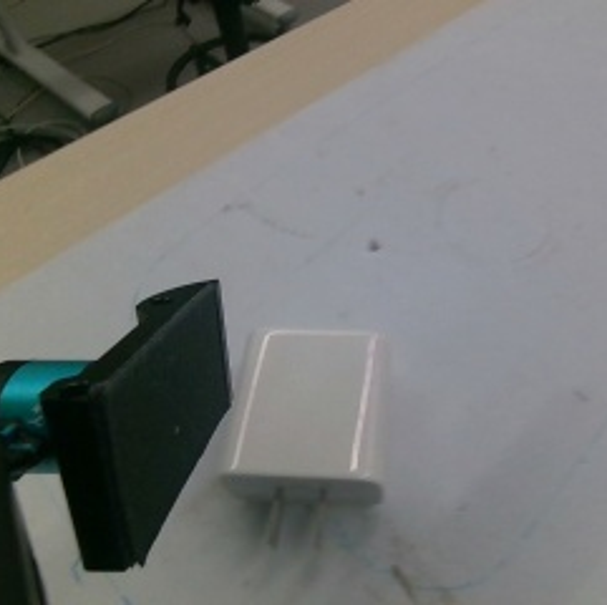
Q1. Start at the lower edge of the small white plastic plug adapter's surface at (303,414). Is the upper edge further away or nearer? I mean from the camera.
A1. Further away

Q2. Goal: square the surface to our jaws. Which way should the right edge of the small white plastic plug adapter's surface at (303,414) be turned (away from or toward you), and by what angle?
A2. Turn it 1° toward me

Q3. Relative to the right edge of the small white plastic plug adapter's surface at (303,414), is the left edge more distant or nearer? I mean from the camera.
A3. More distant

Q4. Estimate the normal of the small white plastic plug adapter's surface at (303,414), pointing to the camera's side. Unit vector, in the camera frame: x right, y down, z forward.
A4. (-0.12, -0.59, -0.79)

